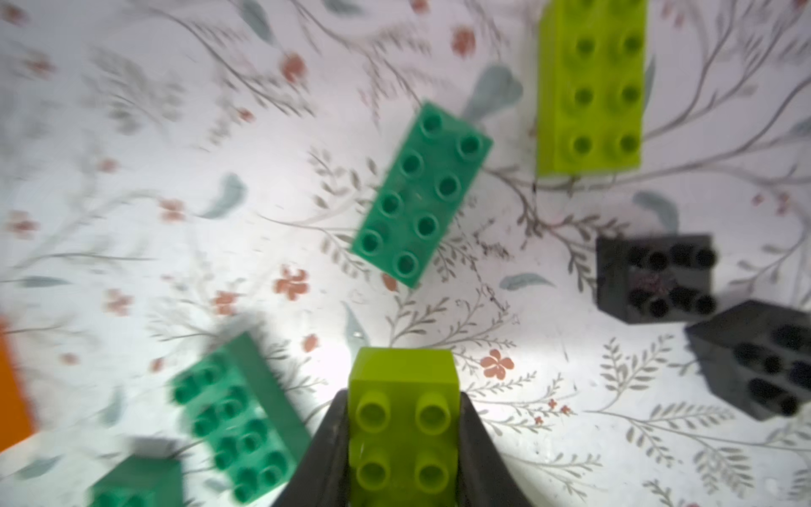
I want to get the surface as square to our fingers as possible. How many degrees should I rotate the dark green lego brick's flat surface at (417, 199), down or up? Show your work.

Normal (right, down, forward): [-0.02, 0.10, -0.99]
Fingers: [0.00, -0.46, 0.89]
Result: turn it down by 21°

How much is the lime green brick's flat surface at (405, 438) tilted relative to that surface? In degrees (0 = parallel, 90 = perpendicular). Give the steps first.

Normal (right, down, forward): [0.01, 0.03, -1.00]
Other normal: [-0.02, 0.10, -0.99]
Result: 5°

